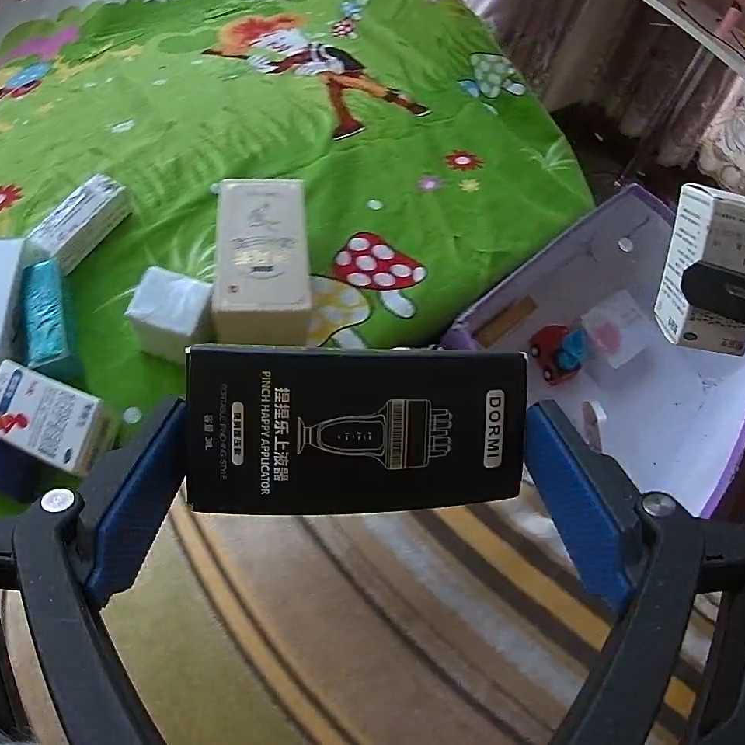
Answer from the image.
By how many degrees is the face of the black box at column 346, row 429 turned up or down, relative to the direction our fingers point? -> 26 deg up
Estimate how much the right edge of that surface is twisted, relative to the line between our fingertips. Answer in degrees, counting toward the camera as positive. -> -10
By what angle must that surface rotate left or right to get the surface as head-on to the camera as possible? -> Turn it 10 deg left
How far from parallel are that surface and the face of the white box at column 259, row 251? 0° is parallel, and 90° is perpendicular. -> 24 deg
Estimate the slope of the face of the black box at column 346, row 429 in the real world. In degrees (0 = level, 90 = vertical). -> 24 deg
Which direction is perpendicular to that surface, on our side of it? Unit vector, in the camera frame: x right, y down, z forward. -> x=0.22, y=0.02, z=-0.98
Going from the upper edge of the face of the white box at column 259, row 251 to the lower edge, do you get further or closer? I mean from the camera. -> Closer
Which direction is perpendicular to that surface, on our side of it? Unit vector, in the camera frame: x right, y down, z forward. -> x=0.17, y=-0.38, z=-0.91
